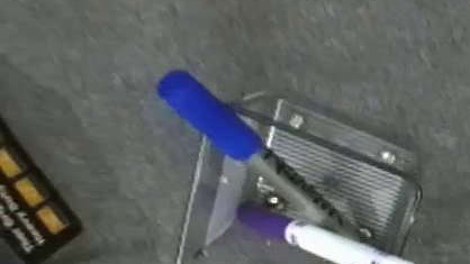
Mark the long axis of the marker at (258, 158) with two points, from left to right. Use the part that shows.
(164, 75) and (341, 231)
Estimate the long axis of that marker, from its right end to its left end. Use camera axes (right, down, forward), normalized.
x=-0.56, y=-0.55, z=-0.62
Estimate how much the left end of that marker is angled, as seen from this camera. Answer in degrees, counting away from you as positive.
-40
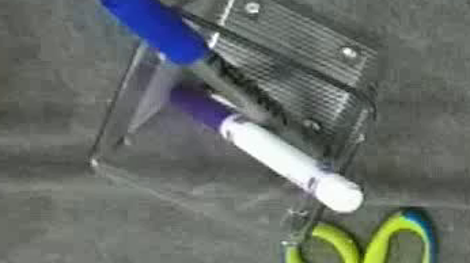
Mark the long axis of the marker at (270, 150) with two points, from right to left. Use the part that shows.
(359, 207) and (174, 89)
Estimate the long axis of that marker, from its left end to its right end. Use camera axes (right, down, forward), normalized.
x=0.50, y=0.38, z=-0.78
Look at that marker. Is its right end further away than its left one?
No
